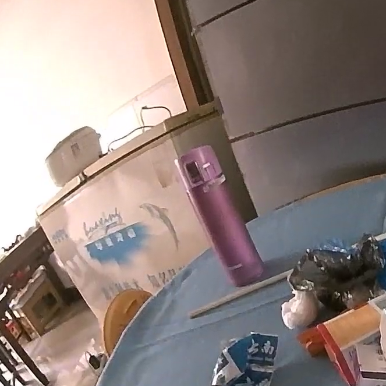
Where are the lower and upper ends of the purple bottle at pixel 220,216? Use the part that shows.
251,283 and 192,148

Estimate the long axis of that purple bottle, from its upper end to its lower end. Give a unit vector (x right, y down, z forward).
[0.42, 0.89, 0.18]

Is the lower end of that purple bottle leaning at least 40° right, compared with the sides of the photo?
no

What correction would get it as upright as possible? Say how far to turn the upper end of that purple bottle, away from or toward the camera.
turn it 1° toward the camera

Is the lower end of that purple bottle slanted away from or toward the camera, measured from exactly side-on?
away

